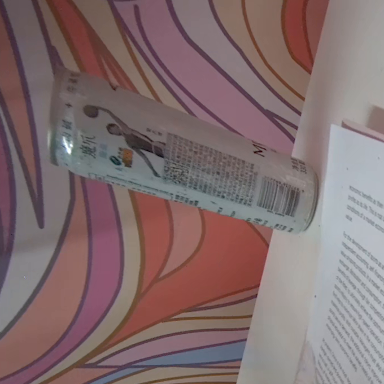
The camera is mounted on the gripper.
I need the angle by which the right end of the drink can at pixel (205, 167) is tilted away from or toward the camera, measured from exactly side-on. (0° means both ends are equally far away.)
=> 4° away from the camera
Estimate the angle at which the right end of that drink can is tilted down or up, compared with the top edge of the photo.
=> 18° down
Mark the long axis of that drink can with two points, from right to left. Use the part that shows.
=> (316, 204) and (49, 116)
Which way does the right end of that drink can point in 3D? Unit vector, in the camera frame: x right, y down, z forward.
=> x=0.97, y=0.22, z=0.06
